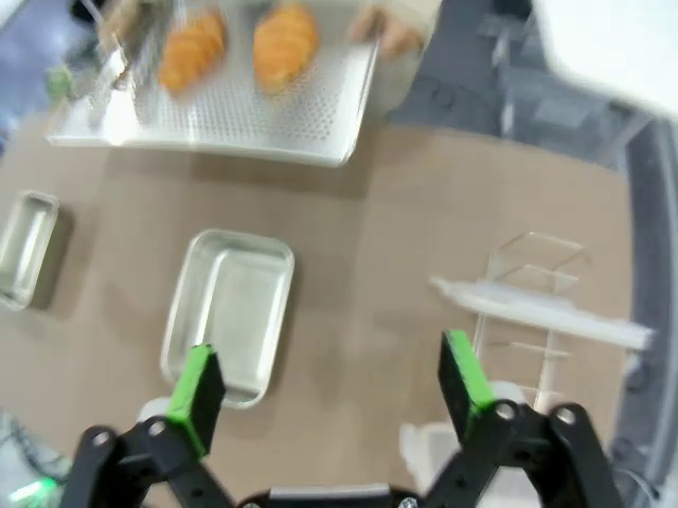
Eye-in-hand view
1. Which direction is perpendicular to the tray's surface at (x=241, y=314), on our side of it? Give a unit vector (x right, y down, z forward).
(-0.11, -0.24, -0.96)
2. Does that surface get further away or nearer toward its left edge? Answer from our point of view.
further away
